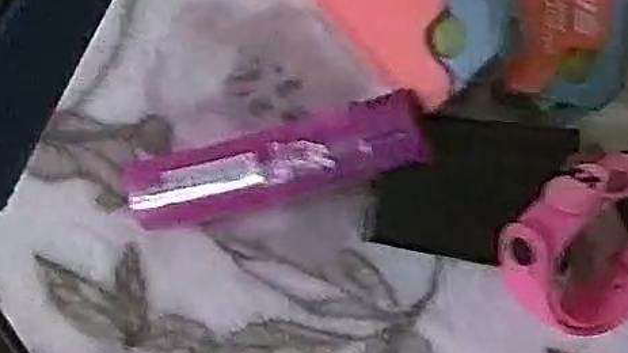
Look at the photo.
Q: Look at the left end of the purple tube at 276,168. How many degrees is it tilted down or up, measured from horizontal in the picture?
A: Down by 16°
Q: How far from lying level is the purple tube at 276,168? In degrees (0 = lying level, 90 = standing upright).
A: 23°
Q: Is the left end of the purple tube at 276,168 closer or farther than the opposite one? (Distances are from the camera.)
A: Farther
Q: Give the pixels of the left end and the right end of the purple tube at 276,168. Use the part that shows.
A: 128,205 and 423,121
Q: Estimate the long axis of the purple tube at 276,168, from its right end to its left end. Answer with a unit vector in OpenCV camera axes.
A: x=-0.91, y=0.32, z=0.27
